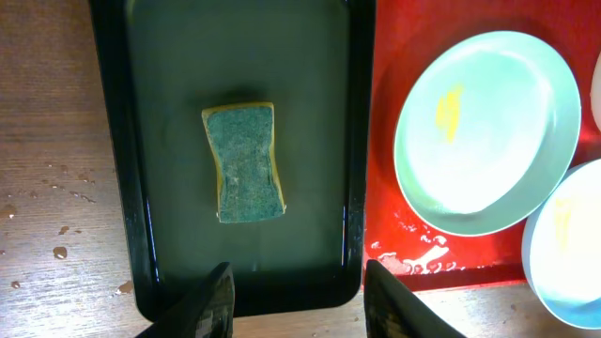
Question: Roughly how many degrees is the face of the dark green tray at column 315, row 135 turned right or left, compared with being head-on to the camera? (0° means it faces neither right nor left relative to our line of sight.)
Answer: 12 degrees right.

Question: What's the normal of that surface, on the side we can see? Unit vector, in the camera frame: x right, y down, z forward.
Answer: [0.16, 0.23, -0.96]

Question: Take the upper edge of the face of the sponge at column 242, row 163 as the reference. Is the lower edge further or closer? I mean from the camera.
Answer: Further.

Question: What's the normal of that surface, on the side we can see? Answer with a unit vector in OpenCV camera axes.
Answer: [0.17, 0.22, -0.96]

